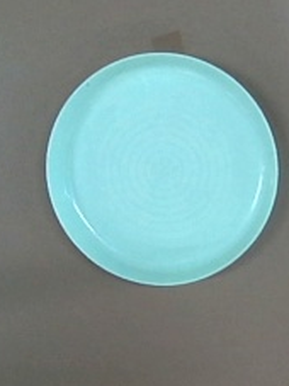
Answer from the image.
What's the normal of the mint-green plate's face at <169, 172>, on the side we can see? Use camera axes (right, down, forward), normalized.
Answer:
x=-0.15, y=0.09, z=-0.98
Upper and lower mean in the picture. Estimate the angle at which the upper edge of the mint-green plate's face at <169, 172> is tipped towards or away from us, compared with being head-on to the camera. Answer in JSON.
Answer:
{"direction": "towards", "degrees": 3}
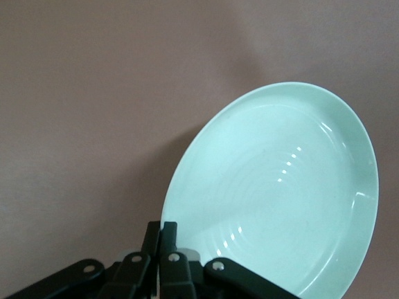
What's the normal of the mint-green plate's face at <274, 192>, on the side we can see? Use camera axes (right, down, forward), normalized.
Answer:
x=0.40, y=0.22, z=-0.89
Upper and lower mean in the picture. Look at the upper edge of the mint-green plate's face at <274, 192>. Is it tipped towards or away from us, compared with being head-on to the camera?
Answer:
towards
